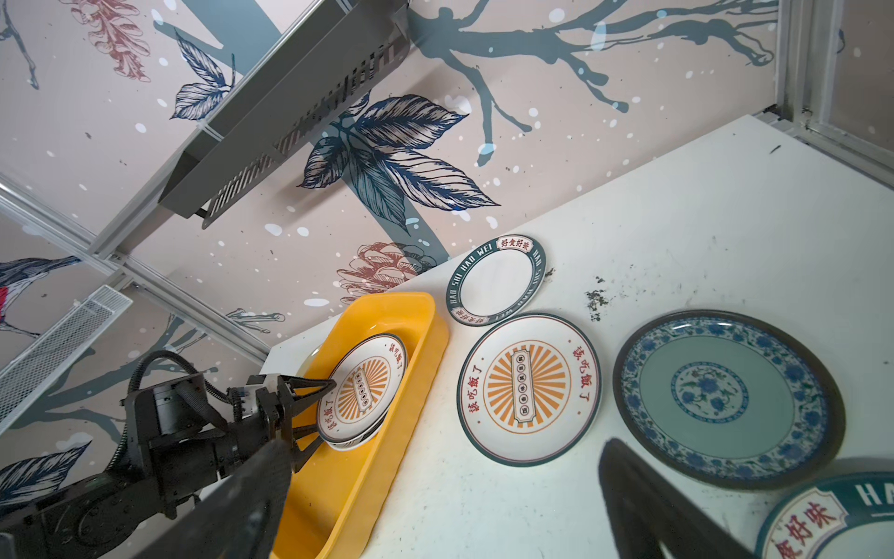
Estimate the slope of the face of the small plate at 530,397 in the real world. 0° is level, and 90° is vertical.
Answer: 0 deg.
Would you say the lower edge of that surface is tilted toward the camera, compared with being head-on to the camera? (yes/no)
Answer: Yes.
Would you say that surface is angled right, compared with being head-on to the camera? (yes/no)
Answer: No.
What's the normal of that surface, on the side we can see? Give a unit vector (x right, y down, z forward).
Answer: x=-0.53, y=-0.63, z=-0.57
